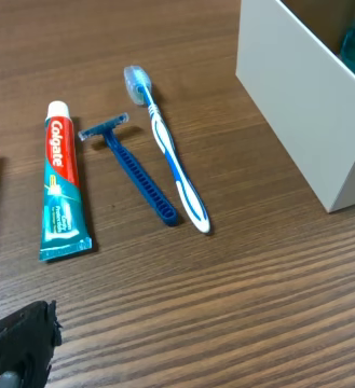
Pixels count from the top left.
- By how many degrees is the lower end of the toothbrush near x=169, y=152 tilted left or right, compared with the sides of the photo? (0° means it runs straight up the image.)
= 24° right
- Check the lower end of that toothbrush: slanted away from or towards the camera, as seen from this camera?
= Towards the camera
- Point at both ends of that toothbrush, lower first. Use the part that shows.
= x=206, y=233 and x=130, y=65
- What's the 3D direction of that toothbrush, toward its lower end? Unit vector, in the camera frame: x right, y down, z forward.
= (0.33, 0.78, -0.54)
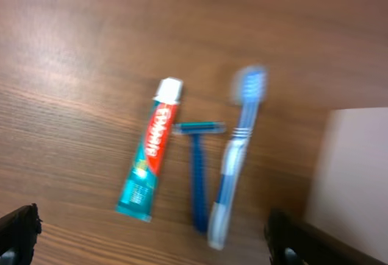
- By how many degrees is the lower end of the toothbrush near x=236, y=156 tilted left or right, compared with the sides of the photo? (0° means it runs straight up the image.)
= 14° left
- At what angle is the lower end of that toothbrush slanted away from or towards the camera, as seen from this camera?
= 5° away from the camera
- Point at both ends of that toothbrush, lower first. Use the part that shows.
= x=212, y=247 and x=258, y=65
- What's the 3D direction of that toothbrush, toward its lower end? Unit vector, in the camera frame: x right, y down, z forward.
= (-0.23, 0.97, 0.02)
